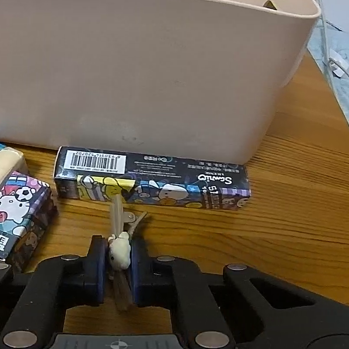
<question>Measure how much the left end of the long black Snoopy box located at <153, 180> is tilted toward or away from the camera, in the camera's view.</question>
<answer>toward the camera by 5°</answer>
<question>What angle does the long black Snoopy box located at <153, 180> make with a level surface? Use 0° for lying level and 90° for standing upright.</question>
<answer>1°</answer>
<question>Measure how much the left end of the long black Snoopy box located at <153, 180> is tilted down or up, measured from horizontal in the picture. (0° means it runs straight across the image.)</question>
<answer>up by 6°</answer>
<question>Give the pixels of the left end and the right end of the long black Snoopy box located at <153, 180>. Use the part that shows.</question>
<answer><54, 170> and <251, 190></answer>
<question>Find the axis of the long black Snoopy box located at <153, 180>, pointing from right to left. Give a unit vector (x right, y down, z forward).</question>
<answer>x=-0.98, y=-0.10, z=-0.14</answer>
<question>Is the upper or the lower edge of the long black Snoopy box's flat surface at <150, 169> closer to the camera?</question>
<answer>the lower edge</answer>
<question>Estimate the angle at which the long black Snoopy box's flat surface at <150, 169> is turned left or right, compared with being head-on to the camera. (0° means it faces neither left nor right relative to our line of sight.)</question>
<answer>right by 8°</answer>
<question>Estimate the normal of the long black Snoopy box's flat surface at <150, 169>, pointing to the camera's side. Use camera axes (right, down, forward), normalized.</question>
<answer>x=0.17, y=-0.58, z=-0.80</answer>
